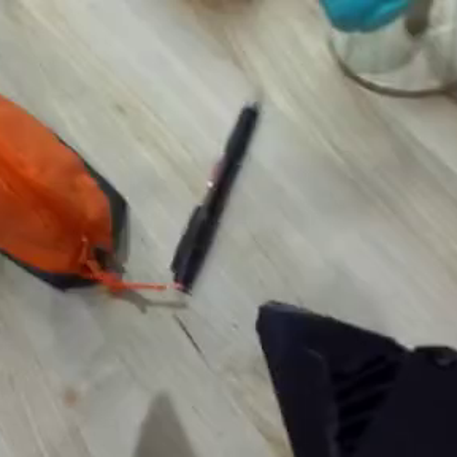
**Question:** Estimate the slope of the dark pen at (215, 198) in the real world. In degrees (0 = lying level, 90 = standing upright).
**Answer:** 1 deg

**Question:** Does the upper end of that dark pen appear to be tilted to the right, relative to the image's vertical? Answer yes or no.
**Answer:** yes

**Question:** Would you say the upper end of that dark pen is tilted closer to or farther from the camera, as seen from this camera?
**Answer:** farther

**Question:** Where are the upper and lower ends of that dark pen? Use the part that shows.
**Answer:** (256, 101) and (176, 288)

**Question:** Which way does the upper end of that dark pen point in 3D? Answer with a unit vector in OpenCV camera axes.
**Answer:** (0.36, -0.88, 0.29)

